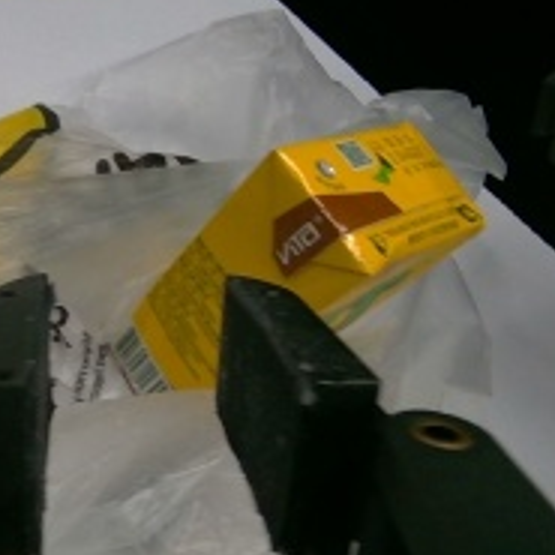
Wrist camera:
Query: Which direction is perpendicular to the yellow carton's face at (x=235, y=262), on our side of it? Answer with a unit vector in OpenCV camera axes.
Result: (-0.58, 0.25, -0.78)
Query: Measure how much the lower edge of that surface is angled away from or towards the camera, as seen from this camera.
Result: Away by 17 deg
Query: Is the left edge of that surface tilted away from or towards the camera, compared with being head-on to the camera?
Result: Away
